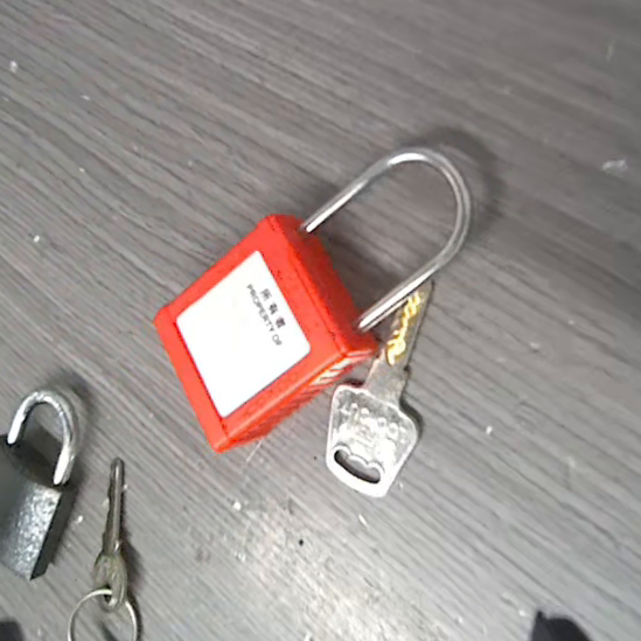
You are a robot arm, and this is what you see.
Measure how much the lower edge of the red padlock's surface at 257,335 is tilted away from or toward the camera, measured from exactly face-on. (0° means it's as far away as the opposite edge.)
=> away by 2 deg
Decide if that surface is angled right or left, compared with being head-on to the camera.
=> left
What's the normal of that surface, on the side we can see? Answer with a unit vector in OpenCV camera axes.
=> x=-0.44, y=0.02, z=-0.90
